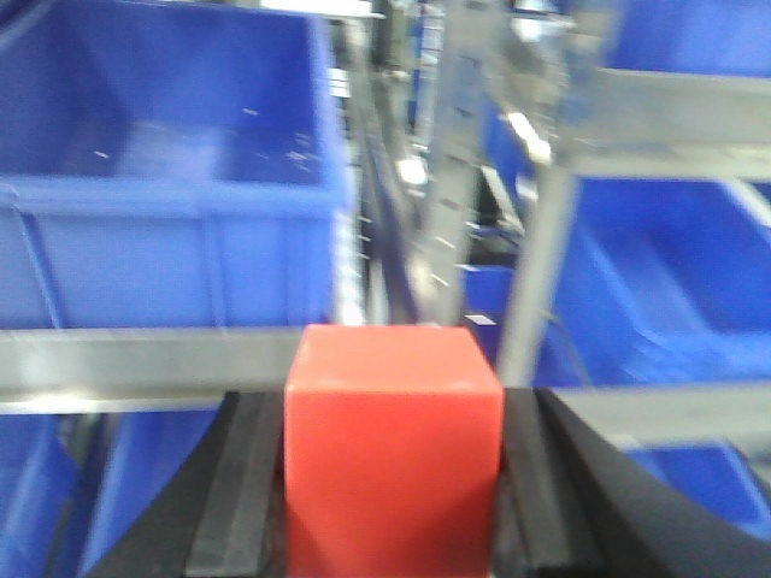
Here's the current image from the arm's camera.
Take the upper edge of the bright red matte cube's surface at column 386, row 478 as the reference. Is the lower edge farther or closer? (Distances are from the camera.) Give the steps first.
Normal (right, down, forward): (0.05, 0.32, -0.94)
Result: Farther.
